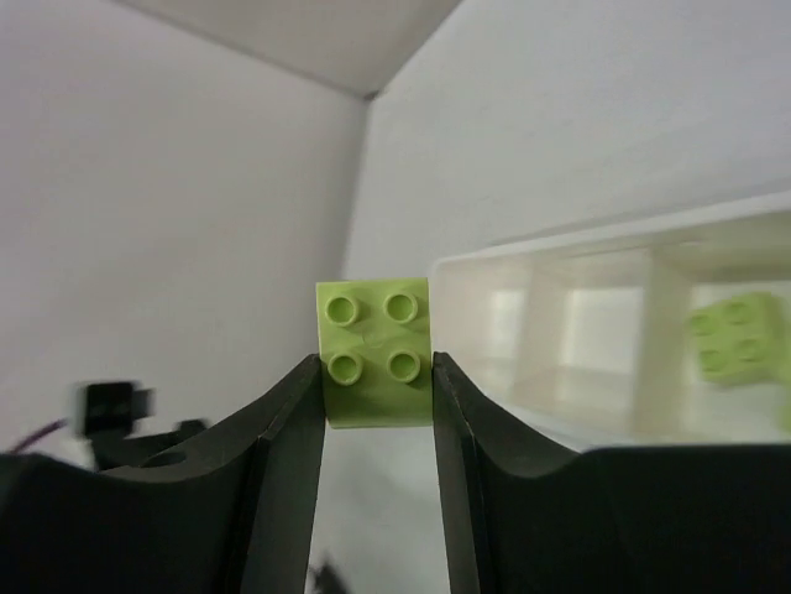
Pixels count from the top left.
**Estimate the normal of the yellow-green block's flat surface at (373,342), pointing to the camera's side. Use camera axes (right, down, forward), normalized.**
x=-0.06, y=0.02, z=-1.00

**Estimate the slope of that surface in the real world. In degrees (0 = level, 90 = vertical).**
64°.

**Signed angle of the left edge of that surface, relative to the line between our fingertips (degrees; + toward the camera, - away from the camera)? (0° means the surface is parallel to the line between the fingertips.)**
-3

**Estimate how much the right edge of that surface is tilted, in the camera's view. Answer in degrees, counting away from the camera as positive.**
-6

